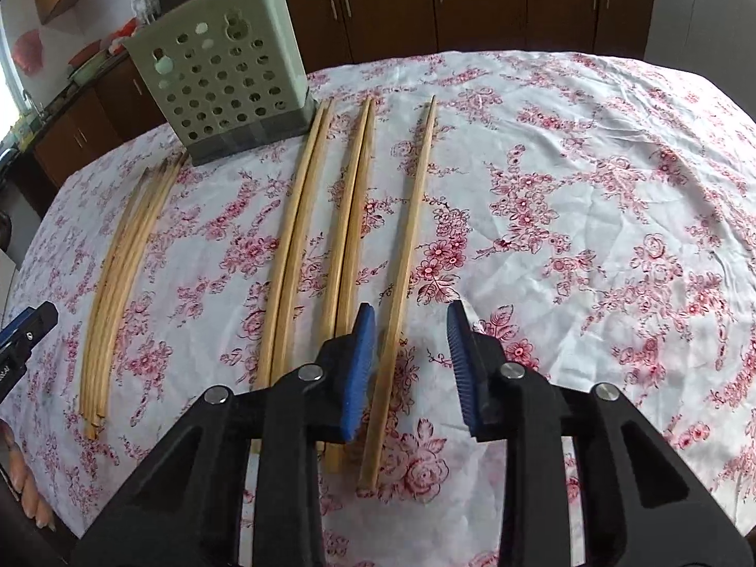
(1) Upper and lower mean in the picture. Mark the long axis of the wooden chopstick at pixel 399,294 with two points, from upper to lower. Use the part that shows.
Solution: 434,96 and 365,489
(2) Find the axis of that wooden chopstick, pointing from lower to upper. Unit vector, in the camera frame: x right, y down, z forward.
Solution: (0.19, -0.88, 0.44)
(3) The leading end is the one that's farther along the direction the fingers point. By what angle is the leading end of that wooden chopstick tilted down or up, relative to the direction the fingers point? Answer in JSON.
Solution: {"direction": "up", "degrees": 39}
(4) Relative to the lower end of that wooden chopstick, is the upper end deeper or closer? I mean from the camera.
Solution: Deeper.
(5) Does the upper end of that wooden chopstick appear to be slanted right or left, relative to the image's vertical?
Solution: Right.
